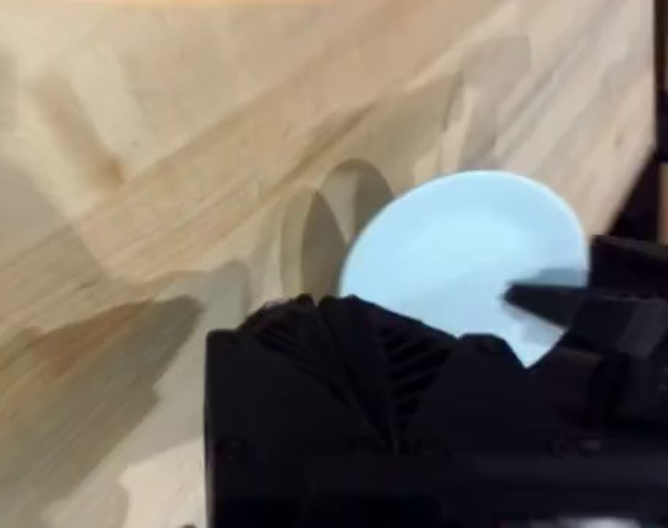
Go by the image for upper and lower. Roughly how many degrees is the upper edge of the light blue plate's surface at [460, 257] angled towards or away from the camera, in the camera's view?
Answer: 24° towards the camera.
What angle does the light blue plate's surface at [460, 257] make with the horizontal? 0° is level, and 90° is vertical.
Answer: 36°.
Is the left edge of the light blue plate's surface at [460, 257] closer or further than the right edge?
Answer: Closer.
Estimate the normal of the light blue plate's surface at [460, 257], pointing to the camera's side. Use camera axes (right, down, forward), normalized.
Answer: [0.31, 0.36, -0.88]
